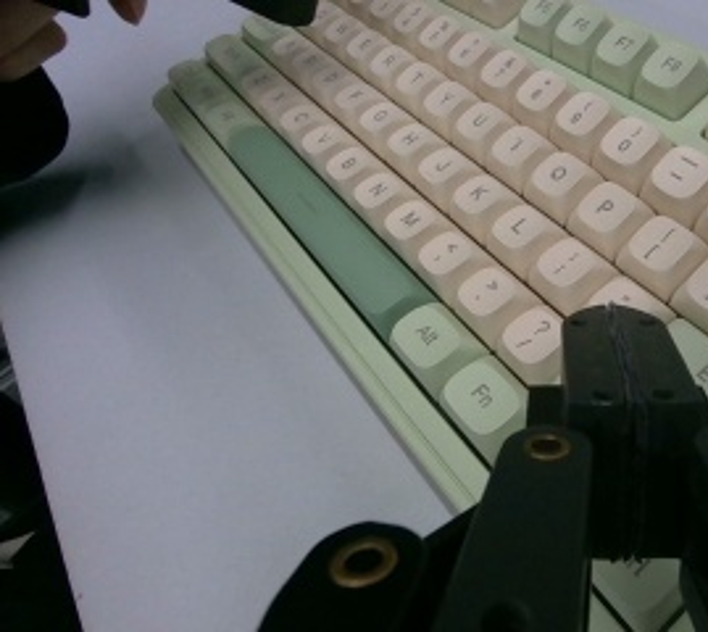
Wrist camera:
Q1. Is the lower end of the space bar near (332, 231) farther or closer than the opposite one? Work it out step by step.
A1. Ends: lower (416, 316); upper (235, 133)
Axis, upper to lower (right, down, forward): x=0.46, y=0.55, z=-0.70
Result: closer

